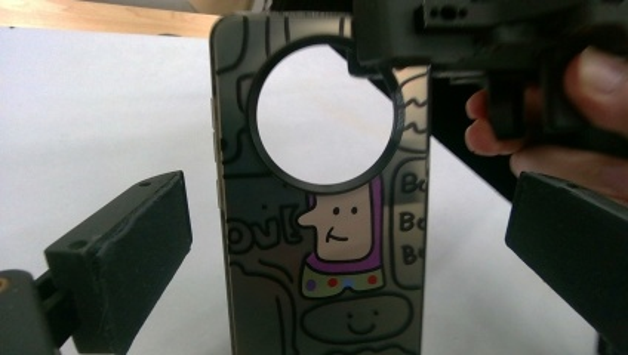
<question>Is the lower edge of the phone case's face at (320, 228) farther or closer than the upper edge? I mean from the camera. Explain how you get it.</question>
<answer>Normal (right, down, forward): [0.10, 0.13, -0.99]
Result: Farther</answer>
